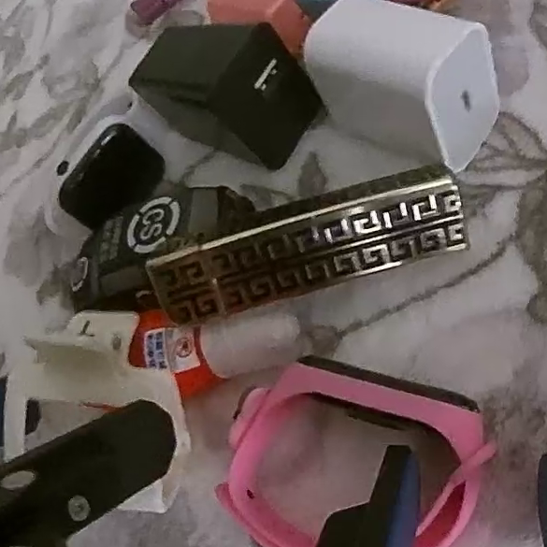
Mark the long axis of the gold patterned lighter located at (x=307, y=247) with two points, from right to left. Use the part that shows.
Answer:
(x=461, y=197) and (x=156, y=302)
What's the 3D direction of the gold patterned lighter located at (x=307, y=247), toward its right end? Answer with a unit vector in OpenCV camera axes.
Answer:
x=0.93, y=-0.32, z=-0.18
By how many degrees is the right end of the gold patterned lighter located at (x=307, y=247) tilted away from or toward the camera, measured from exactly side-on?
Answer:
Toward by 7°.
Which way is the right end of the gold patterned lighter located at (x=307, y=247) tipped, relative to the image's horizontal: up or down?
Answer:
Up.
